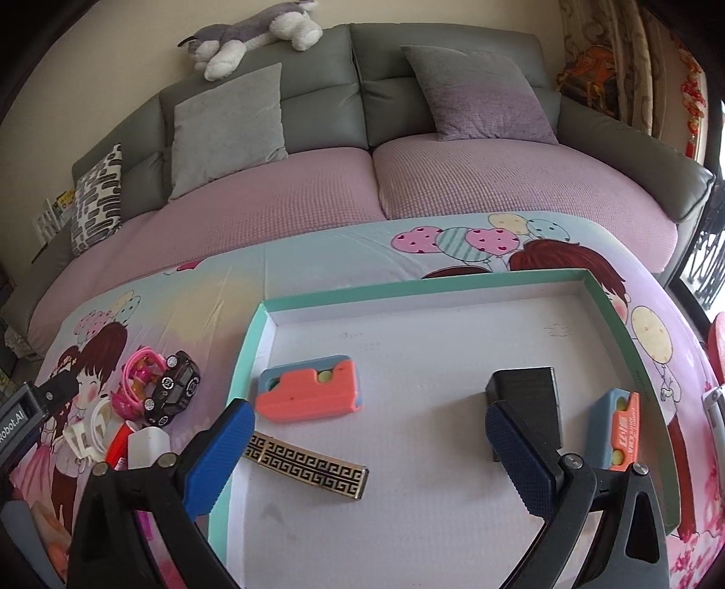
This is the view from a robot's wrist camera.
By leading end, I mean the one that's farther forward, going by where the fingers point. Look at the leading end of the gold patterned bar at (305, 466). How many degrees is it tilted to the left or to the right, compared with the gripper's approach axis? left by 71 deg
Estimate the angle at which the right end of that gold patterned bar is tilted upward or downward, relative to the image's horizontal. down by 20 deg
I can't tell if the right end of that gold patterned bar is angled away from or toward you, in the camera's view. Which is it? toward
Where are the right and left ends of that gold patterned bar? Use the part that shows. (365, 485) and (248, 442)
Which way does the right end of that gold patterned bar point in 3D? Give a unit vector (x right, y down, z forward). (0.94, 0.11, -0.32)
